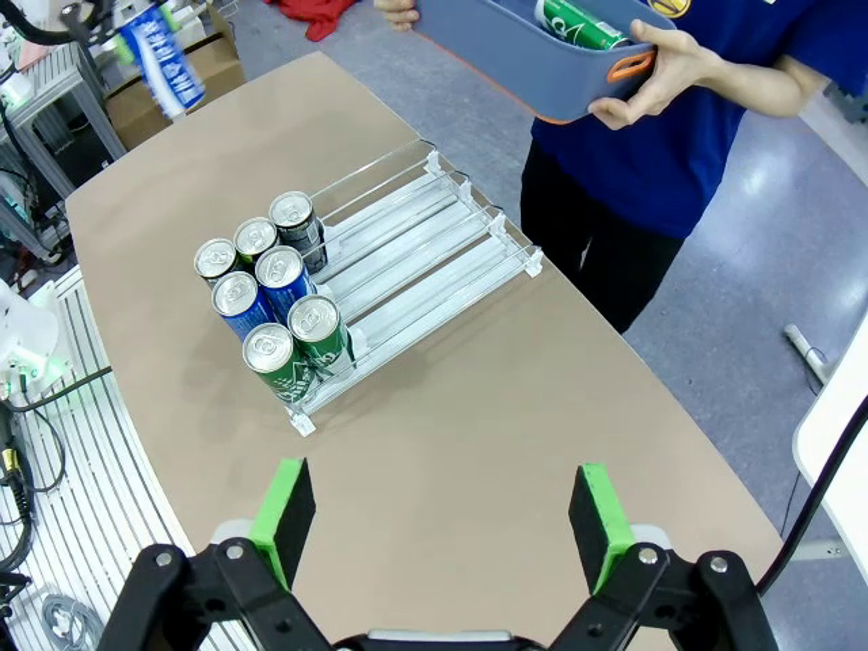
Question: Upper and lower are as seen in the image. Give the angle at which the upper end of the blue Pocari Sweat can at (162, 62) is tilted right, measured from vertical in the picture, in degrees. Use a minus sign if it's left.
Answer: -29

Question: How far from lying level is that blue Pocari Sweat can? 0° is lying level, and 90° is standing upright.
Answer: 72°

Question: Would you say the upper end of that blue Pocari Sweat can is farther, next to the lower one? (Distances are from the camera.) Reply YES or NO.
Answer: NO

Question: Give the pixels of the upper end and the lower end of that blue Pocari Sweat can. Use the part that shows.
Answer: (137, 15) and (189, 110)

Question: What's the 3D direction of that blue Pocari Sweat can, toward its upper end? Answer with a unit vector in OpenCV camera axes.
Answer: x=-0.23, y=-0.59, z=-0.77

